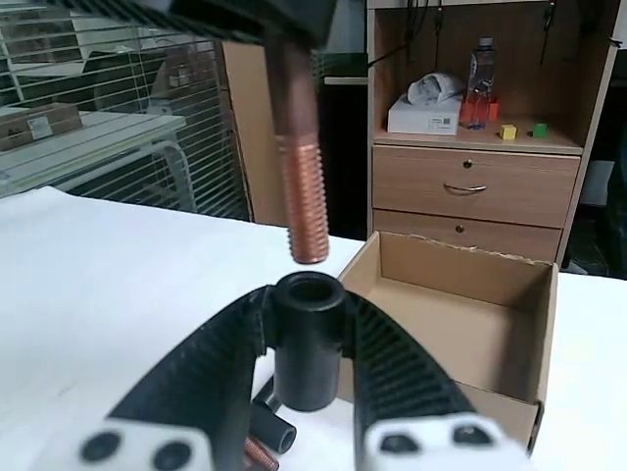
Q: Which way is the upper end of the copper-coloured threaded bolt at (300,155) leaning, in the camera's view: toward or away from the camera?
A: toward the camera
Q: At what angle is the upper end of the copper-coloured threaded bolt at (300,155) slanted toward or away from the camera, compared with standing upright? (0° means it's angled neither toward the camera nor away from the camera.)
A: toward the camera by 6 degrees
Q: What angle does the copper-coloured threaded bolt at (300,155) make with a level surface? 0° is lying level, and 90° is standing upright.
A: 83 degrees
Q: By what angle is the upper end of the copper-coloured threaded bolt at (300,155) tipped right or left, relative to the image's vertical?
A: left by 6 degrees
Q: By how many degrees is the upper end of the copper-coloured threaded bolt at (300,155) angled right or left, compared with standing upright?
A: left by 2 degrees
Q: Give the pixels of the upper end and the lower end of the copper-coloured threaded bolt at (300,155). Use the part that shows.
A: (287,35) and (311,263)
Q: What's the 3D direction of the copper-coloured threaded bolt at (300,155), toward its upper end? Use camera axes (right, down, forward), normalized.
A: x=-0.08, y=-0.82, z=-0.57
